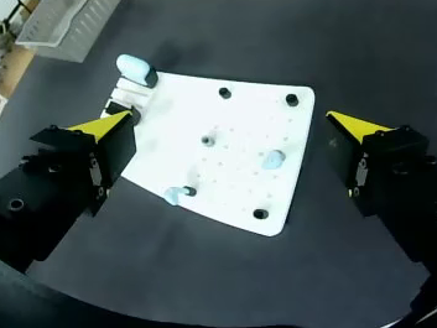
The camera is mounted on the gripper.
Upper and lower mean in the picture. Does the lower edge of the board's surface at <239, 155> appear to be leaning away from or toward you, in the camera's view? toward me
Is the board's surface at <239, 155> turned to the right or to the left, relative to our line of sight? to the left
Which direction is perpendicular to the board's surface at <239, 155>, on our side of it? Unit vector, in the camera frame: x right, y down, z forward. x=-0.42, y=-0.20, z=-0.88
